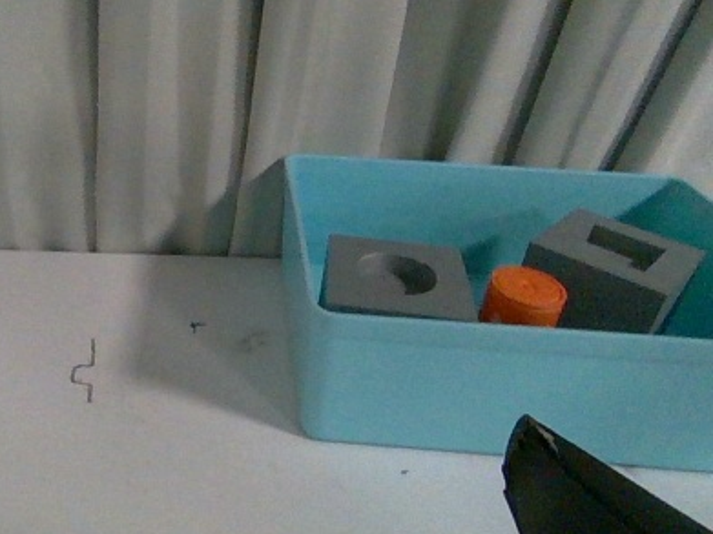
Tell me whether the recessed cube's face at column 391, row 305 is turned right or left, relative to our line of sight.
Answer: Right
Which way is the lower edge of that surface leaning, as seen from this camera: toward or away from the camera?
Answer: Toward the camera
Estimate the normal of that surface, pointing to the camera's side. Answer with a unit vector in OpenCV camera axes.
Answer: x=0.13, y=-0.81, z=-0.57
